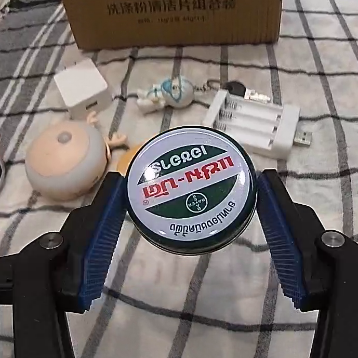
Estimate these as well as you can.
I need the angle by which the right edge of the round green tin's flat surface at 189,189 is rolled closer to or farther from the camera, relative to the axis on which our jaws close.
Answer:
closer to the camera by 6°
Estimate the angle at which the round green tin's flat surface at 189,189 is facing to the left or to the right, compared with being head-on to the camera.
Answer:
to the left by 6°
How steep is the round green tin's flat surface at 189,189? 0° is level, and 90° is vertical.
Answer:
9°
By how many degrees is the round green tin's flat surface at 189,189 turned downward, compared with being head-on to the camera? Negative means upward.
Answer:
-19
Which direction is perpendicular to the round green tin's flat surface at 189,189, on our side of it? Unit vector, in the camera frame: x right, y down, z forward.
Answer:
[-0.12, -0.35, -0.93]
